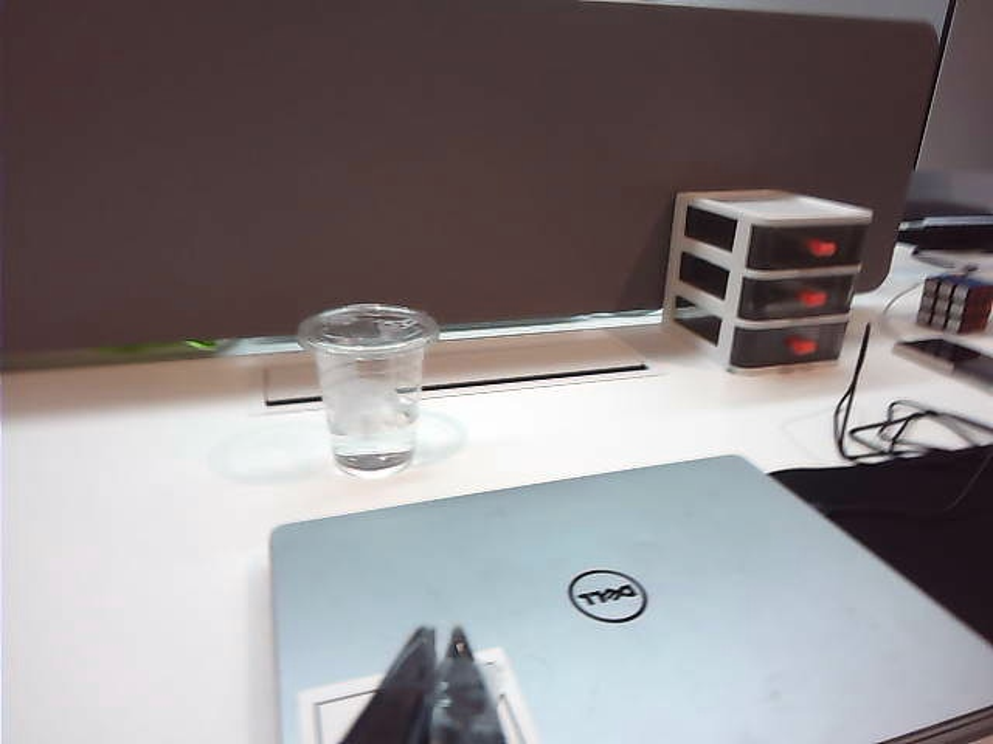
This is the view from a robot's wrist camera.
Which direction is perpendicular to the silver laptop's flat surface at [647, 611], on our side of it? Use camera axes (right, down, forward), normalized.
x=0.04, y=-0.93, z=-0.37
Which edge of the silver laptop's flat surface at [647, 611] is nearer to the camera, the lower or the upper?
Lower.
